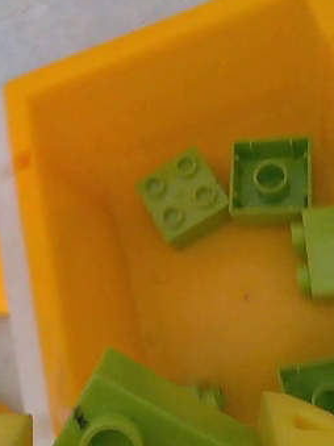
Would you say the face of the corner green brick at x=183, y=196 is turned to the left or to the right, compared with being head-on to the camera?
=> Left.
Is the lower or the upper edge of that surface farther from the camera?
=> The upper edge.
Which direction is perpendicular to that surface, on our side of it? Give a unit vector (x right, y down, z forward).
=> x=-0.28, y=-0.22, z=-0.93
